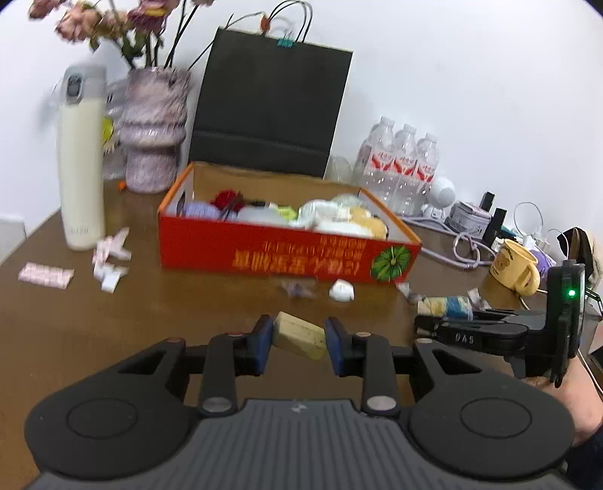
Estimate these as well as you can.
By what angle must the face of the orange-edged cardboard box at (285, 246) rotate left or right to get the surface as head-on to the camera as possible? turn it left by 9°
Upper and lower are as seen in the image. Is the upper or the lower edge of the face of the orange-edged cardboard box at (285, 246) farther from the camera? lower
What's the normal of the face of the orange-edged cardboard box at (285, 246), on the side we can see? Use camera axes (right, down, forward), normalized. x=0.18, y=0.54, z=-0.82
